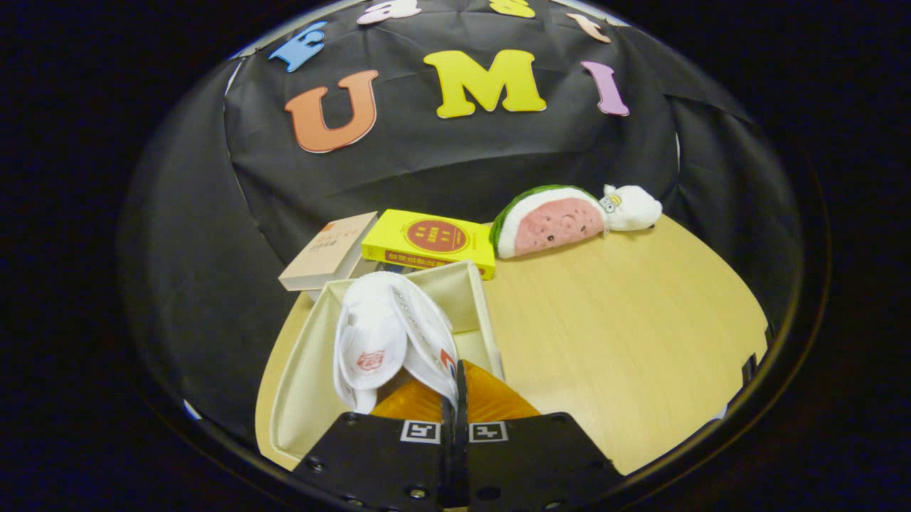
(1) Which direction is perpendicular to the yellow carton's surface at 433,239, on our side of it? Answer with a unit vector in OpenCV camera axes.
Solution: (0.17, -0.74, -0.65)
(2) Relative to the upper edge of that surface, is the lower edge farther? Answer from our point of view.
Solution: no
